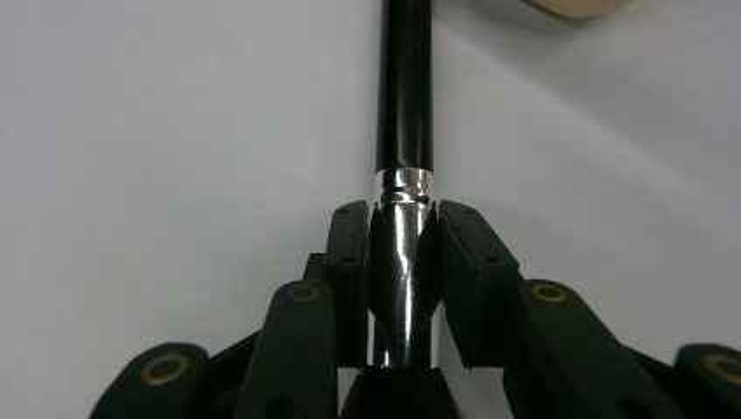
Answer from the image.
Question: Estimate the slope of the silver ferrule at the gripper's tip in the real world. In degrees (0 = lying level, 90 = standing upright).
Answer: 1°.

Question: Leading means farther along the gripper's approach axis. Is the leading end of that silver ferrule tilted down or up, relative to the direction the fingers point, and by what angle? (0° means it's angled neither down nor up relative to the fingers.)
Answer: 58° up.

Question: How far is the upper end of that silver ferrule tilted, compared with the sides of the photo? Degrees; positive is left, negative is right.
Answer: -1

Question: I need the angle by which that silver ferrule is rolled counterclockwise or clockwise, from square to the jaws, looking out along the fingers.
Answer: 2° clockwise.

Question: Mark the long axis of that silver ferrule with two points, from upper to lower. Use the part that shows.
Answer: <407, 168> and <404, 368>

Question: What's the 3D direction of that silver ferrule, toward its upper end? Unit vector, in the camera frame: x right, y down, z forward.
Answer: [0.04, -0.97, 0.25]

